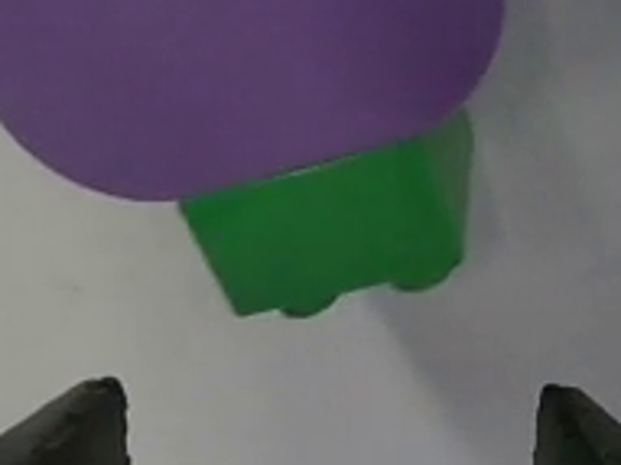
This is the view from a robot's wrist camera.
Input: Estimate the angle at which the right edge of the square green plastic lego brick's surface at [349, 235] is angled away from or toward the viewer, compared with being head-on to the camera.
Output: Toward the viewer by 6°
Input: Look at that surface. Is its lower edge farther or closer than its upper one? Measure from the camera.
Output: Farther
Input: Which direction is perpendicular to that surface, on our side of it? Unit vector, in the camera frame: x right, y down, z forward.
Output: [-0.10, 0.60, -0.79]
